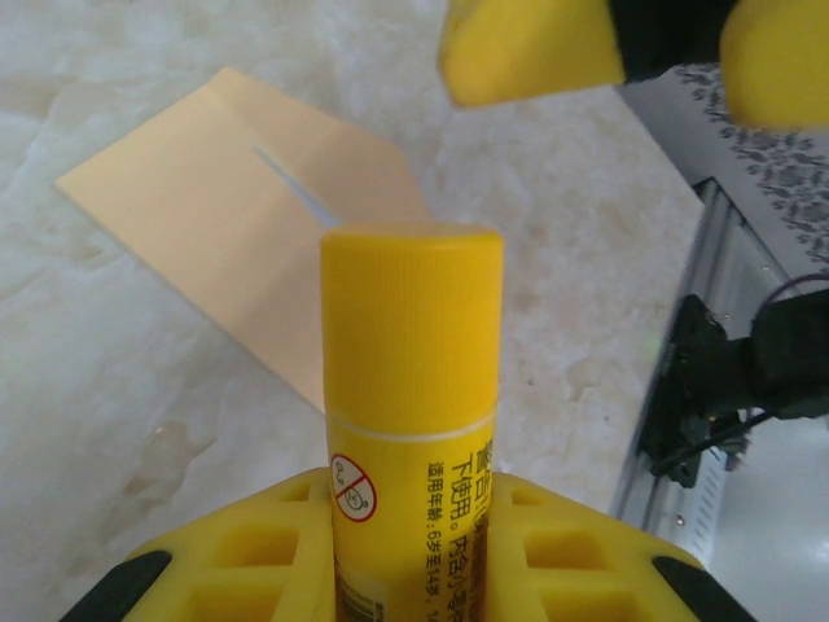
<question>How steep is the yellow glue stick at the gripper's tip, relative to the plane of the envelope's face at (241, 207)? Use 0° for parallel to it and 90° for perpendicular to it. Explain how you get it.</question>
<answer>Ends: upper (409, 224); lower (413, 621)
Axis, lower to upper (right, down, forward): (-0.01, -0.97, -0.24)
Other normal: (0.53, -0.28, -0.80)
Result: 27 degrees</answer>
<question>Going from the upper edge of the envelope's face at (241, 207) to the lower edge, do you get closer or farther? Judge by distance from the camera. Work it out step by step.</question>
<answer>Normal (right, down, forward): (0.53, -0.28, -0.80)
Result: closer</answer>
